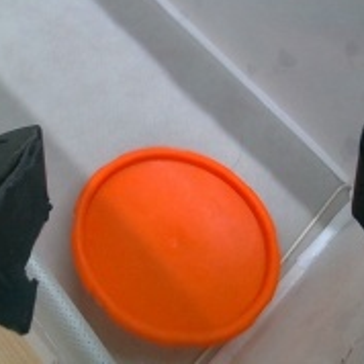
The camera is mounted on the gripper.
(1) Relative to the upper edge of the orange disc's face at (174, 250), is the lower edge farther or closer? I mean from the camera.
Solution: Closer
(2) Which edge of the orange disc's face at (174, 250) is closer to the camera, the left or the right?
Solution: The left edge
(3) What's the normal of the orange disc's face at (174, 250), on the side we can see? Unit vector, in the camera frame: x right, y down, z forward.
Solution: (0.21, -0.30, -0.93)
